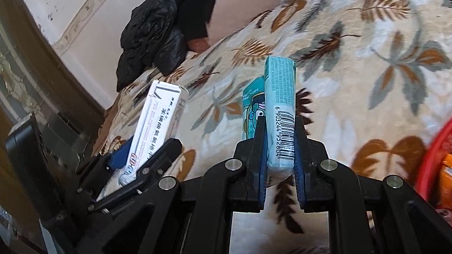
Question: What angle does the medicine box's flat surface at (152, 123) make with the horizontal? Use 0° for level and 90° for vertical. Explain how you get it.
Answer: Normal (right, down, forward): (-0.48, -0.24, -0.84)
Up: (-0.60, -0.56, -0.57)
Result: 25 degrees

